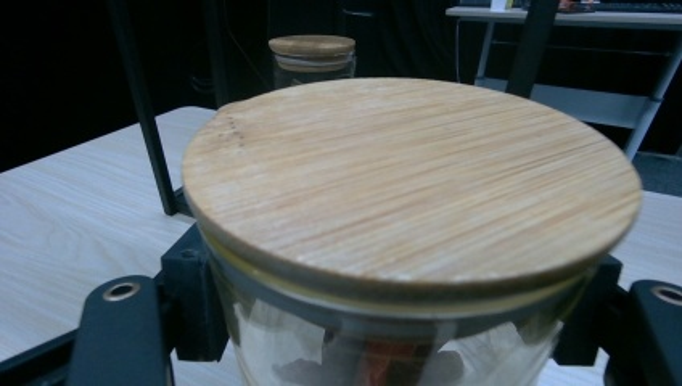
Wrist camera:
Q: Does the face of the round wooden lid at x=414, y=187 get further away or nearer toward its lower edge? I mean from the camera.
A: Nearer
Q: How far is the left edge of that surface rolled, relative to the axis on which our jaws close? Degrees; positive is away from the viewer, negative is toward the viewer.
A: -1
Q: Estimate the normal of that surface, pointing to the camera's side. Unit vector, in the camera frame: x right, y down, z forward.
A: (0.02, -0.81, -0.58)
